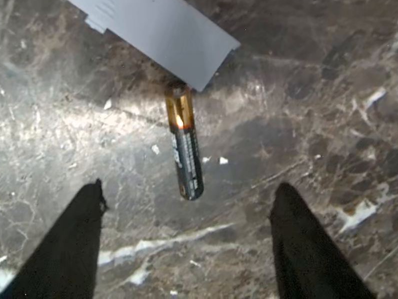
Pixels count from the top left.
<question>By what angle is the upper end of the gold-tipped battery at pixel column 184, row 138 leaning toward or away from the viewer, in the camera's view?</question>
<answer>toward by 31°</answer>
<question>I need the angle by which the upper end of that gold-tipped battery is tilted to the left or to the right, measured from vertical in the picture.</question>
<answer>left by 8°</answer>
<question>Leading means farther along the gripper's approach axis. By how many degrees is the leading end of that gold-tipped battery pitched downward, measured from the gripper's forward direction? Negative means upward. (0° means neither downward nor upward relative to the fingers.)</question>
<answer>-74</answer>
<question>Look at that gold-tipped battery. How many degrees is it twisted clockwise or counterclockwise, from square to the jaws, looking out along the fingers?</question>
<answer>CCW by 9°</answer>
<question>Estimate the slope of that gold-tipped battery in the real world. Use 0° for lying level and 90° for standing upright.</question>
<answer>2°</answer>
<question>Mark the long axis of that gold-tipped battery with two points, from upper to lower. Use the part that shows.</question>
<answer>column 176, row 82 and column 192, row 200</answer>
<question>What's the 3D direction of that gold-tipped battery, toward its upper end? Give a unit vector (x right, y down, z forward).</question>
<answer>[-0.12, -0.84, -0.53]</answer>
